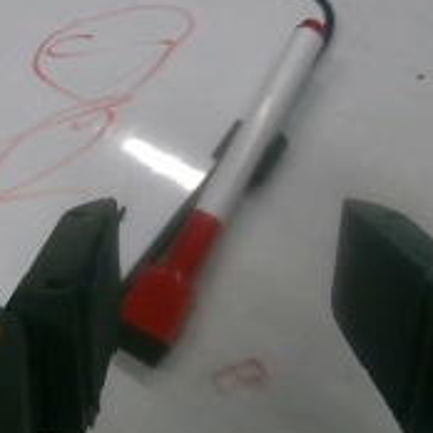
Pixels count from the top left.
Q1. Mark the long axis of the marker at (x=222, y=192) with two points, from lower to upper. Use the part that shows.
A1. (x=131, y=353) and (x=318, y=21)

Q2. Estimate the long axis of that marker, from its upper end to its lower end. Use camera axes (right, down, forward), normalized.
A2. x=-0.45, y=0.81, z=-0.37

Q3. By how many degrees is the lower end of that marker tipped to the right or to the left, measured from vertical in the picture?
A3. to the left by 30 deg

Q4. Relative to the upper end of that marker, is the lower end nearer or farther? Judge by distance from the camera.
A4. nearer

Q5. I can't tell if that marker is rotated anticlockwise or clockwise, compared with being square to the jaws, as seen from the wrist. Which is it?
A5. clockwise

